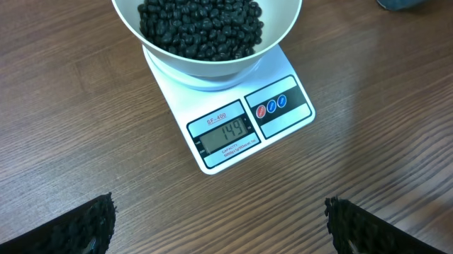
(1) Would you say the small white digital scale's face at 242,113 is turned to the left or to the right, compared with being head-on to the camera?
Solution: right
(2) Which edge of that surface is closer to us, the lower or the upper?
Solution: lower
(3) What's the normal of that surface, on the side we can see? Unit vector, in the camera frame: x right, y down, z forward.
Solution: [0.15, -0.12, -0.98]
